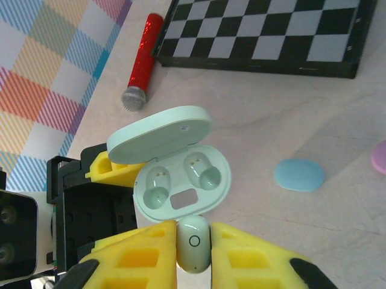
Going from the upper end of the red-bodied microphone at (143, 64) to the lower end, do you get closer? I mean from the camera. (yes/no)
Yes.
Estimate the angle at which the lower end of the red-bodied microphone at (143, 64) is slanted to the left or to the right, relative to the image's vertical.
Left by 13°.
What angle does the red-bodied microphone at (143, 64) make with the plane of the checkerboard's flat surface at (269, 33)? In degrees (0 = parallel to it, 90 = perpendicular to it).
1°.
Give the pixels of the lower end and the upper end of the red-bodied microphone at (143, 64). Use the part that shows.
(132, 111) and (154, 13)
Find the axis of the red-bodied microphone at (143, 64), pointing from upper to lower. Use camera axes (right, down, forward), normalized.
(-0.15, 0.96, -0.23)
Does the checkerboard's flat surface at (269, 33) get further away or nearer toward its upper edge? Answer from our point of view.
Further away.
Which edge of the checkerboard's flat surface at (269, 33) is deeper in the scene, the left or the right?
Left.
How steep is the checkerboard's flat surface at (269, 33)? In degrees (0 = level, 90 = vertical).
1°.
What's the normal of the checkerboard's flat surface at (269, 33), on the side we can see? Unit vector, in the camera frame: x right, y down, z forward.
(-0.48, -0.27, -0.84)
